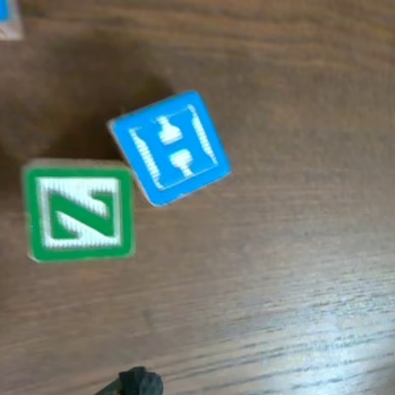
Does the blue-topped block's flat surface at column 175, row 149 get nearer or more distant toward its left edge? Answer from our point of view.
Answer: nearer
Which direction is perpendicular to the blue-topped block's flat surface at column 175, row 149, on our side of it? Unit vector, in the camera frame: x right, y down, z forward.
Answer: (0.22, 0.15, -0.96)
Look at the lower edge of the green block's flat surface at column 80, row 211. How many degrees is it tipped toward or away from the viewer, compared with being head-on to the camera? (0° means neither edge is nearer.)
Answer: away by 11 degrees
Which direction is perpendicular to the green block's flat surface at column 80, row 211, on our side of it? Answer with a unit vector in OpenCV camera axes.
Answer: (0.22, 0.17, -0.96)
